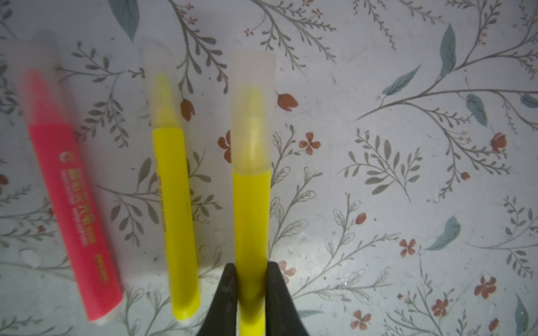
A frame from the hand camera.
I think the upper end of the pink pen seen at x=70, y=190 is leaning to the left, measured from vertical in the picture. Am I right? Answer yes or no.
Yes.
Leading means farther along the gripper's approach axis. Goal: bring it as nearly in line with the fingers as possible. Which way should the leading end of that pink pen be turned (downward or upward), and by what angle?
Turn it 66° down.
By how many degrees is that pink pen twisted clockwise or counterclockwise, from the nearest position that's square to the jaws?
16° CCW.
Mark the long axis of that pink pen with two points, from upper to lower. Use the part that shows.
x=27, y=44 and x=108, y=320
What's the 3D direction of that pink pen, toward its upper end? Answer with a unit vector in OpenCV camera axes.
[-0.25, -0.96, -0.08]
